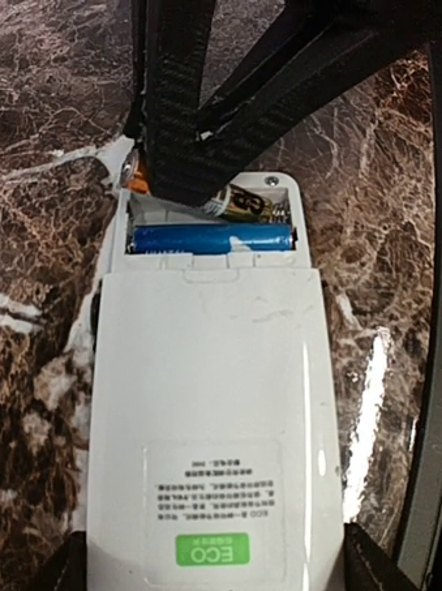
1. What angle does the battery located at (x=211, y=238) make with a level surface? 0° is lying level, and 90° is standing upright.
1 degree
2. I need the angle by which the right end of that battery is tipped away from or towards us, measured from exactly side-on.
towards by 2 degrees
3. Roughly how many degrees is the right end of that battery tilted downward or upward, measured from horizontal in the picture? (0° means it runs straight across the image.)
up by 2 degrees
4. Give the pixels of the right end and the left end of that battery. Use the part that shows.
(x=292, y=237) and (x=130, y=241)
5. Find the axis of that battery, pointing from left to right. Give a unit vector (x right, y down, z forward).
(1.00, -0.02, -0.02)
